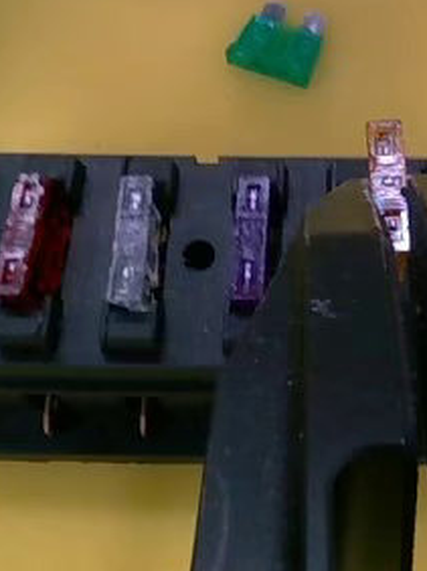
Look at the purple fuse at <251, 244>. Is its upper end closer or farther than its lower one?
farther

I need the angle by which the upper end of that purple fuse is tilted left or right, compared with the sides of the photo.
right by 2 degrees

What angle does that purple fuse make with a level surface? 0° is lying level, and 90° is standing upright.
3 degrees

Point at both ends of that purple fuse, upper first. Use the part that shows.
<253, 176> and <249, 312>

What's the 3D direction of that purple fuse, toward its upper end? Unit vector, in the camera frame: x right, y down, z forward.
x=0.04, y=-0.94, z=0.35

